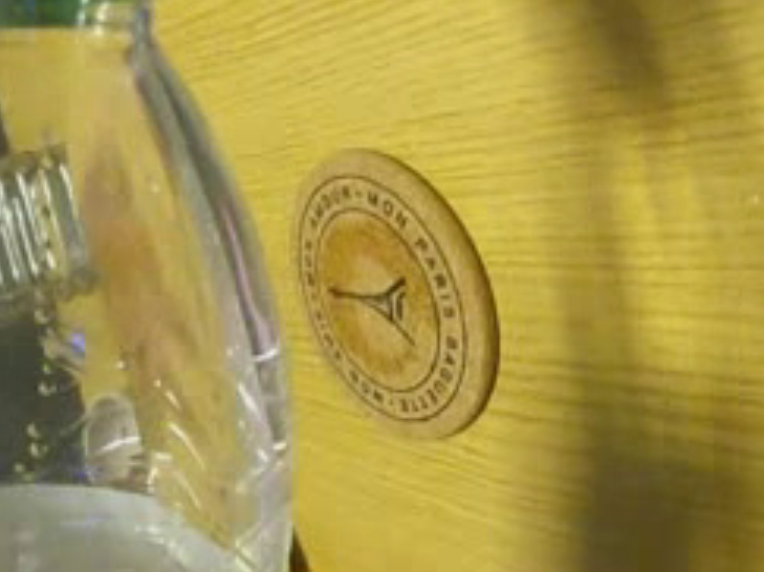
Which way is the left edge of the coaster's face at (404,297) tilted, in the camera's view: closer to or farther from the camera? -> Farther.
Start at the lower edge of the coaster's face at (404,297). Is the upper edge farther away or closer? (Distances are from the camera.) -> Closer.
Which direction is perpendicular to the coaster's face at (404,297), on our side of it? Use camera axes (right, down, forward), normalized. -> [-0.81, 0.28, -0.51]
